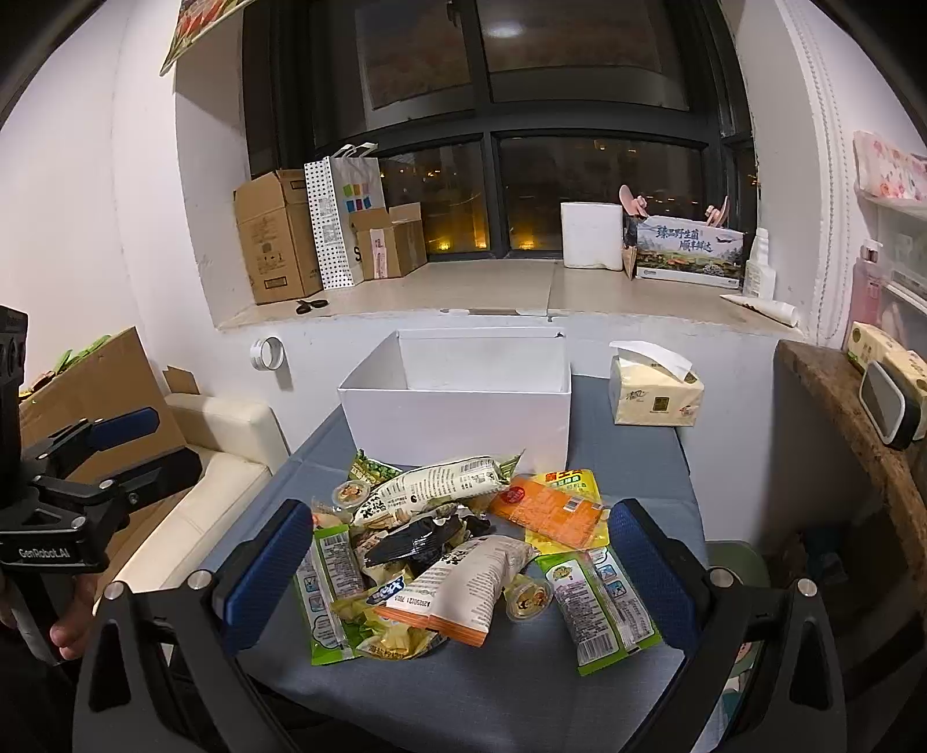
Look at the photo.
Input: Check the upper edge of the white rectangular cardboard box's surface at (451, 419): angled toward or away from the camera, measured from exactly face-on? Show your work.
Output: Normal (right, down, forward): x=-0.21, y=0.49, z=-0.85
Result: toward
